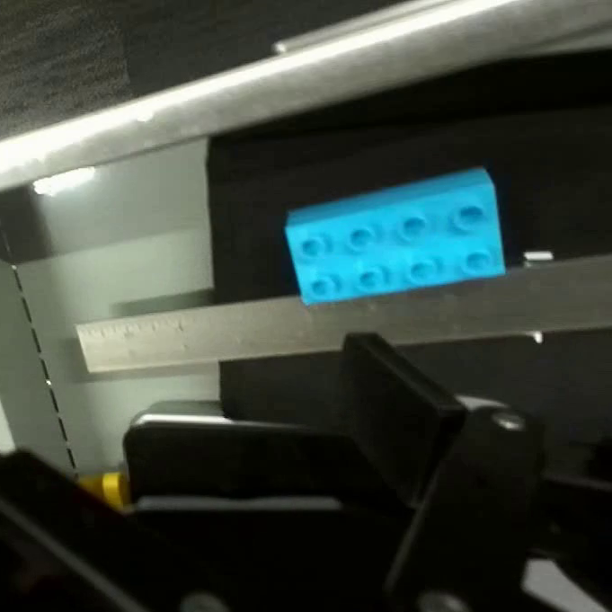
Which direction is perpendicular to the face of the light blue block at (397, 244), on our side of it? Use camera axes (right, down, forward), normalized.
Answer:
(-0.11, 0.25, -0.96)
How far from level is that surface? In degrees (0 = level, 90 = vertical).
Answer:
4°
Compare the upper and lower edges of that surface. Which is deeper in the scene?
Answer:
Lower
